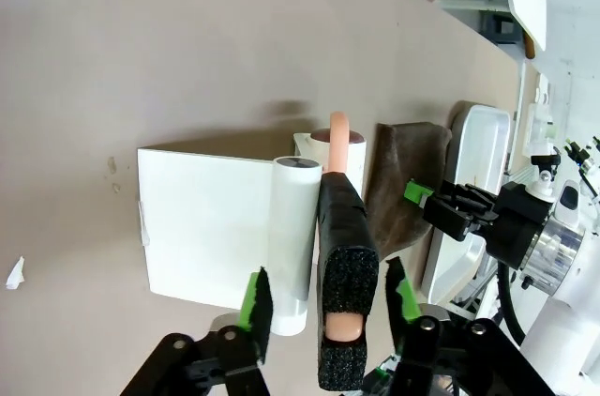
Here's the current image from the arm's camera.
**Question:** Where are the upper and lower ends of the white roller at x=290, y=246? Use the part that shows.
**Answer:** x=291, y=156 and x=289, y=335

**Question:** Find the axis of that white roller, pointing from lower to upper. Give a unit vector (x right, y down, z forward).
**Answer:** [0.02, -0.95, -0.32]

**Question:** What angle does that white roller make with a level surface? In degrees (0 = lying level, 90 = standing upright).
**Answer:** 2°

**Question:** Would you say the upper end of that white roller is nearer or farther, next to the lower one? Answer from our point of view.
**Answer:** nearer

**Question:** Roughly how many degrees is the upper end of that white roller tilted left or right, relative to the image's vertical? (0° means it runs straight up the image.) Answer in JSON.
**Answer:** {"direction": "right", "degrees": 1}

